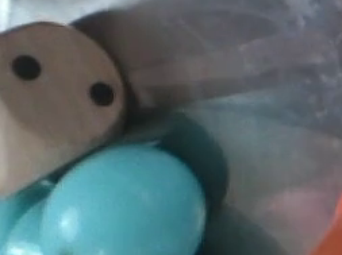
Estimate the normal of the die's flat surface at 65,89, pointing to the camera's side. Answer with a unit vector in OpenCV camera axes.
(0.48, -0.12, -0.87)
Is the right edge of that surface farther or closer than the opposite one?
Farther
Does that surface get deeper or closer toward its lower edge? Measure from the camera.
Closer
